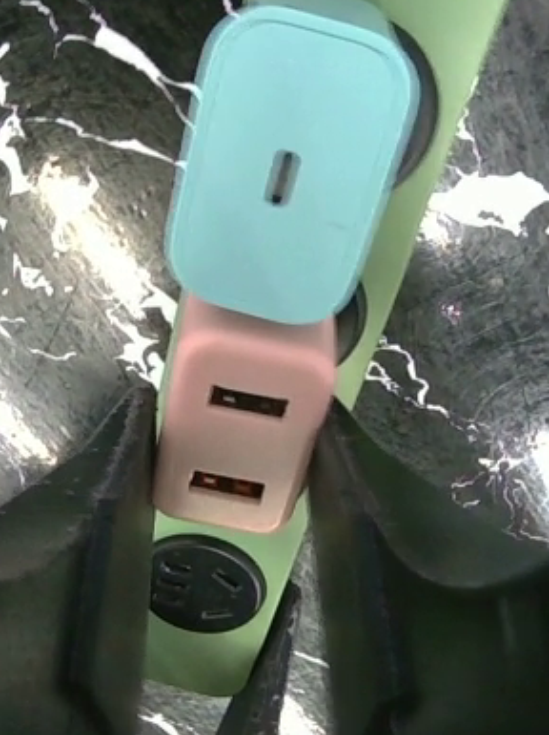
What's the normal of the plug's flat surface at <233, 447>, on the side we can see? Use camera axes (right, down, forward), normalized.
x=-0.03, y=0.57, z=-0.82

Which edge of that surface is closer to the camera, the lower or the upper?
upper

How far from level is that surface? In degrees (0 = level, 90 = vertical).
2 degrees

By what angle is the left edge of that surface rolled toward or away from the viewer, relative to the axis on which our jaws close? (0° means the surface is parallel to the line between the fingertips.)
4 degrees away

